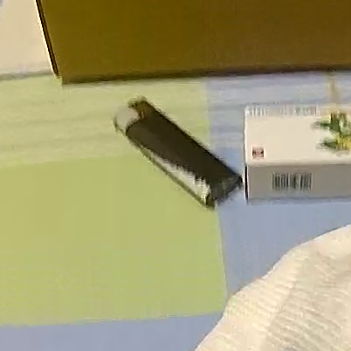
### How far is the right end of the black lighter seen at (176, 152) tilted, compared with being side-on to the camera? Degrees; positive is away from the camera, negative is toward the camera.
-39

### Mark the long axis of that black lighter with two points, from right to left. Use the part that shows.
(230, 199) and (123, 106)

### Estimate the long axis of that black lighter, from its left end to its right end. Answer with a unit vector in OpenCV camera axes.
x=0.60, y=0.53, z=-0.60

